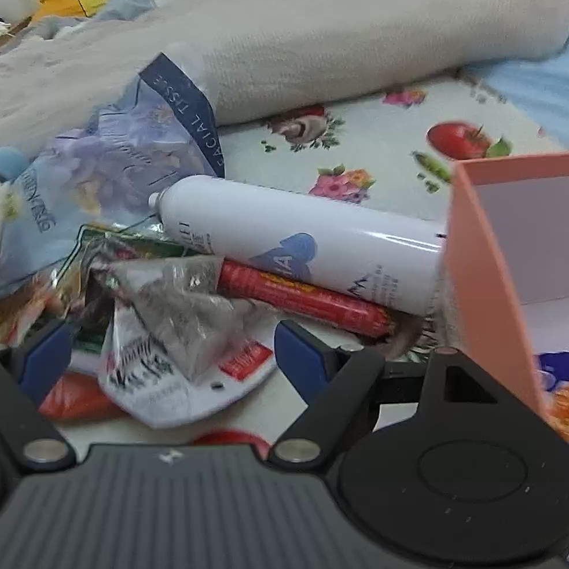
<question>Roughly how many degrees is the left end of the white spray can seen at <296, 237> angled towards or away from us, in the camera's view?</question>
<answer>Away from us by 25°.</answer>
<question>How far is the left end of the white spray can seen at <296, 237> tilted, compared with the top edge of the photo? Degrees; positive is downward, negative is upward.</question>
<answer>-15</answer>
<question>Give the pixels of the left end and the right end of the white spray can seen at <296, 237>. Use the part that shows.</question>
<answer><151, 197> and <439, 277></answer>
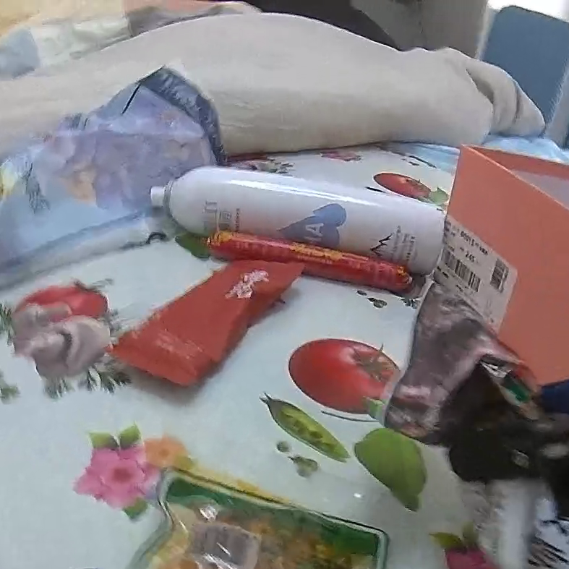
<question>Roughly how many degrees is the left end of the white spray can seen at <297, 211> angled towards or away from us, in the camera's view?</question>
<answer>Away from us by 4°.</answer>
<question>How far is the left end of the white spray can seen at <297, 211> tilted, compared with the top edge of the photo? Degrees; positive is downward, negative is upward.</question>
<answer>-9</answer>
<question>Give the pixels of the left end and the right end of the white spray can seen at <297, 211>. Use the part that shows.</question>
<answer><150, 194> and <442, 240></answer>
